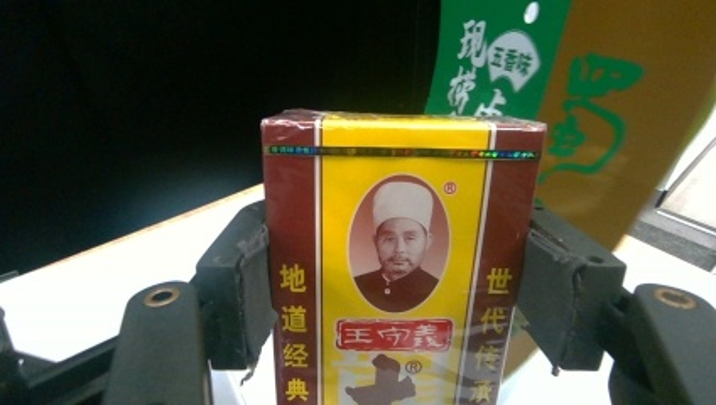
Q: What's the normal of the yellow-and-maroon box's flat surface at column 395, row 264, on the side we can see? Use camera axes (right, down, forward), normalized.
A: (0.01, 0.27, -0.96)
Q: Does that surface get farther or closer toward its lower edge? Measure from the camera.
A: Farther
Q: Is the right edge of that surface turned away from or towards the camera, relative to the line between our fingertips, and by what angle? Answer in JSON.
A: {"direction": "none", "degrees": 0}
